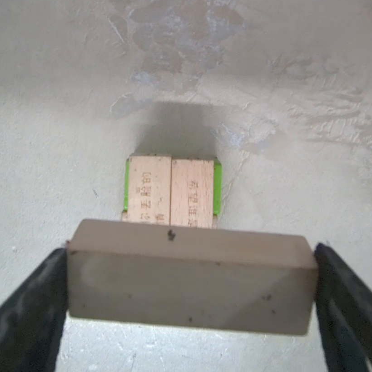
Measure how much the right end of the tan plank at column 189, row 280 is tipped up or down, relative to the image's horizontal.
Down by 4°.
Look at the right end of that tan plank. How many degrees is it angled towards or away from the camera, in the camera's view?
Away by 2°.
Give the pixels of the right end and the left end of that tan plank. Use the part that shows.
column 319, row 289 and column 62, row 271
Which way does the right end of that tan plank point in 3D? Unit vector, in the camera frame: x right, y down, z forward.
[1.00, 0.07, 0.00]
